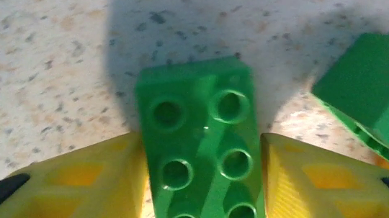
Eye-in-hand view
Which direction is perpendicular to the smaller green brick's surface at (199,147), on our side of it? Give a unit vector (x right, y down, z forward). [0.06, 0.33, -0.94]
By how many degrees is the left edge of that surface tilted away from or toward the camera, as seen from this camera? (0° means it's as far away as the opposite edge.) Toward by 5 deg.
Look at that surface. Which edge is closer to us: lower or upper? Upper.
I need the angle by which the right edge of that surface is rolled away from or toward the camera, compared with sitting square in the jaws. Away by 6 deg.
